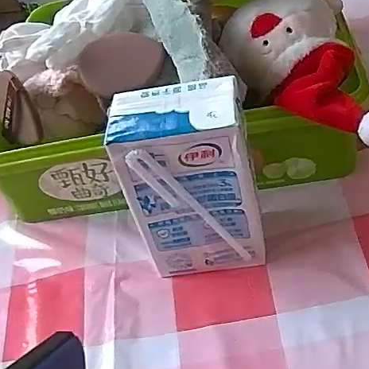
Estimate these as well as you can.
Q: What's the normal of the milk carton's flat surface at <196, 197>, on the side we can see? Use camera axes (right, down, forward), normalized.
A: (0.00, 0.69, -0.72)
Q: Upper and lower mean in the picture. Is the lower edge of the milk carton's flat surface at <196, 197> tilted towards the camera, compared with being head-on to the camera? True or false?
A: False
